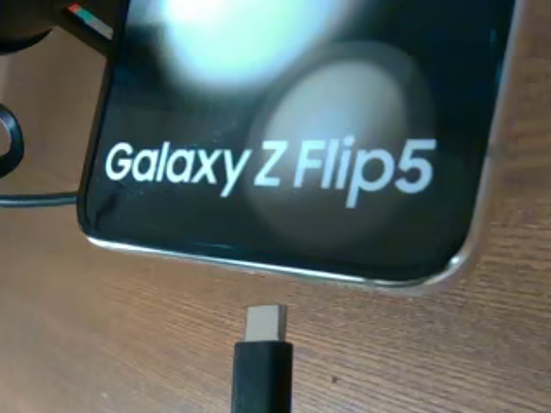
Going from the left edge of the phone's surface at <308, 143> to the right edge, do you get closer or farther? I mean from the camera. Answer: Closer
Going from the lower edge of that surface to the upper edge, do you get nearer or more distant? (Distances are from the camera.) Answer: More distant
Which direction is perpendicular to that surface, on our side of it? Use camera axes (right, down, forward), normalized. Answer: x=-0.50, y=-0.26, z=-0.82
